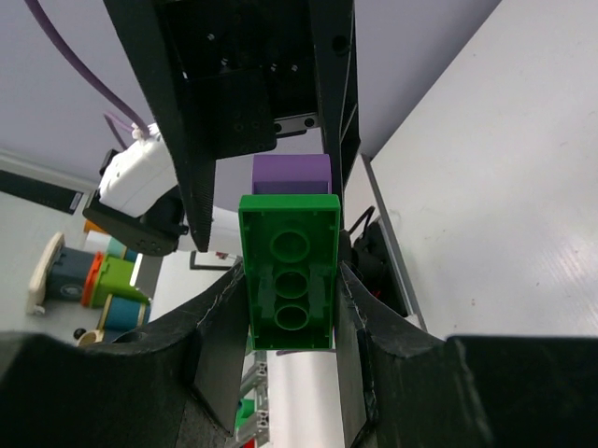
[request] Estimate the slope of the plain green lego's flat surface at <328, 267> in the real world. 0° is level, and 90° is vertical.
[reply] 78 degrees.
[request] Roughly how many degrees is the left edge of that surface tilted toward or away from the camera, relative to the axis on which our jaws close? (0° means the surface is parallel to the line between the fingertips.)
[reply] 2 degrees toward.
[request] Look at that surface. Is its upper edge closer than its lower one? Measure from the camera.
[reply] Yes.
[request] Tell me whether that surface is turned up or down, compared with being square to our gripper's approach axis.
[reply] Up.
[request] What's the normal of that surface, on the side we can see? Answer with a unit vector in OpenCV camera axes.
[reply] (0.00, 0.49, -0.87)
